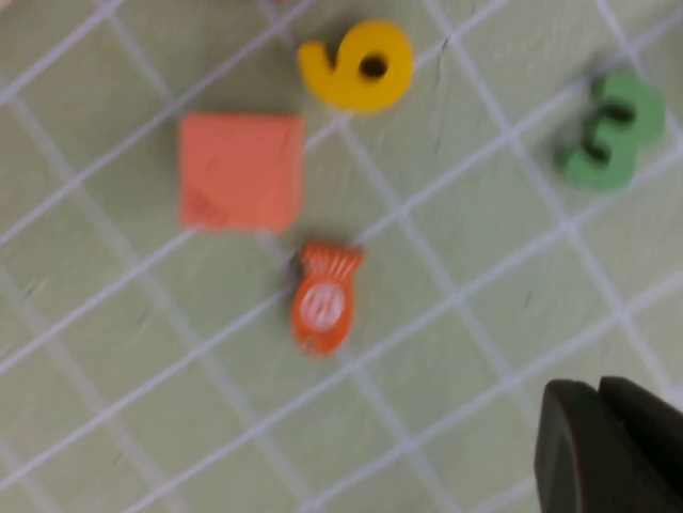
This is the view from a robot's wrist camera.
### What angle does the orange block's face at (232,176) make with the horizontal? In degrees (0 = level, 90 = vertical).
5 degrees

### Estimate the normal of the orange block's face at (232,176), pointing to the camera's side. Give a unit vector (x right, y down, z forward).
x=-0.06, y=0.07, z=-1.00

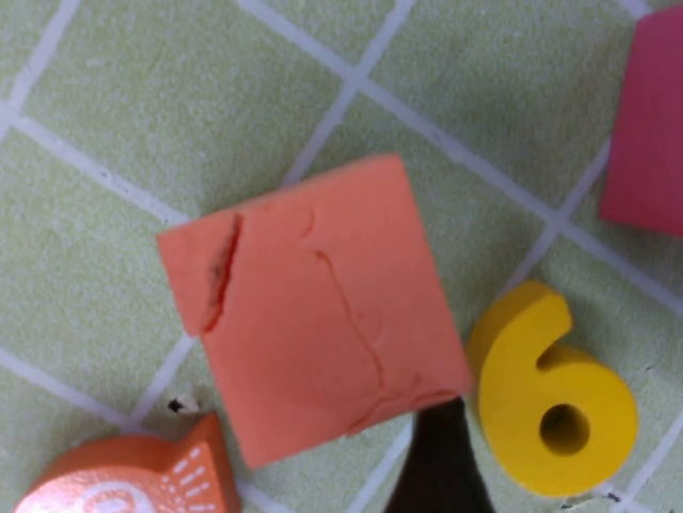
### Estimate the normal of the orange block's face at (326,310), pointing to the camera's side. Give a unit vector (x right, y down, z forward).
x=0.08, y=0.07, z=-0.99

